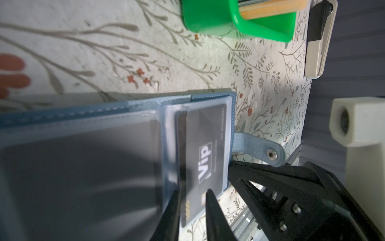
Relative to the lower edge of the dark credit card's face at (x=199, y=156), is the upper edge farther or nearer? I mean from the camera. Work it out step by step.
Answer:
Normal (right, down, forward): x=0.68, y=0.17, z=-0.71
Result: Nearer
